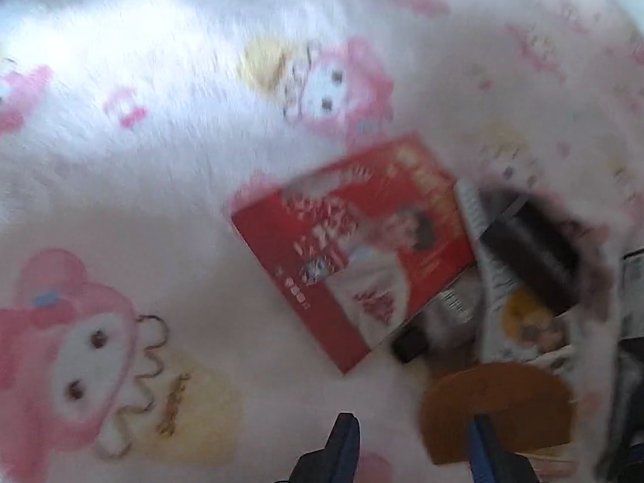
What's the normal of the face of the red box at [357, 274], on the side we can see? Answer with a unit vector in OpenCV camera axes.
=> (0.28, -0.40, -0.87)
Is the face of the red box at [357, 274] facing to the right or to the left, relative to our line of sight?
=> right
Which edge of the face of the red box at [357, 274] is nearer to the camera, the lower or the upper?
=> lower
